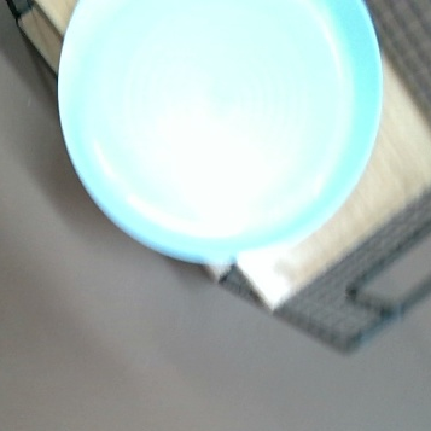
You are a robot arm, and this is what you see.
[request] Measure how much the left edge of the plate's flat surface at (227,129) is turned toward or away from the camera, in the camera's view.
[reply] 14° toward the camera
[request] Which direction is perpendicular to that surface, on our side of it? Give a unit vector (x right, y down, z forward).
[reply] [0.21, -0.01, -0.98]
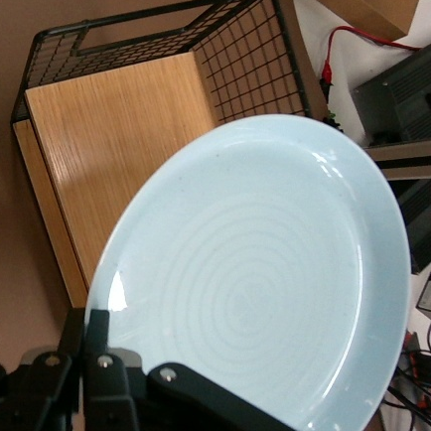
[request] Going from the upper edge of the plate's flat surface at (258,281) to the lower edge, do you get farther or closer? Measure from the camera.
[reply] Farther
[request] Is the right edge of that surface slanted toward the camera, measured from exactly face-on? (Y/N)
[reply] N
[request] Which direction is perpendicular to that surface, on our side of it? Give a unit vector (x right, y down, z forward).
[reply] [0.51, 0.19, -0.84]
